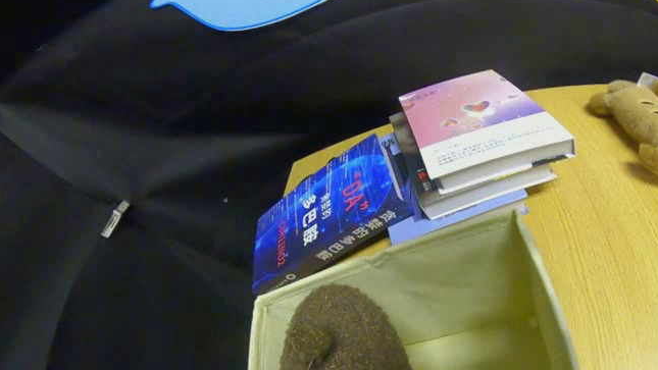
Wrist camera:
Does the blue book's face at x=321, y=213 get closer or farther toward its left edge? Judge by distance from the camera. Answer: Farther.
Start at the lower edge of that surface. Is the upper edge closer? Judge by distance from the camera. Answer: No.
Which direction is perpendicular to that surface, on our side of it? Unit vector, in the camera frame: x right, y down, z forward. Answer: (-0.69, -0.53, -0.49)
